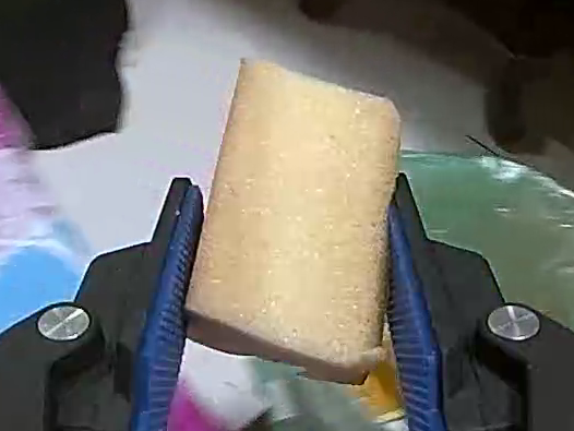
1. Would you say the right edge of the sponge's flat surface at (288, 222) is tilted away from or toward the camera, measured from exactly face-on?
Away.
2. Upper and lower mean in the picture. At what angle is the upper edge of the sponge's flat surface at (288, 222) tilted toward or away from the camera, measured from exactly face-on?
21 degrees away.
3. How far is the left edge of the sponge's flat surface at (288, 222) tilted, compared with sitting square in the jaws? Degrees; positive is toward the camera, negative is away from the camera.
9
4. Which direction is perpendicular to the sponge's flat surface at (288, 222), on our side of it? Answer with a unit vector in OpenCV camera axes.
[0.16, -0.36, -0.92]
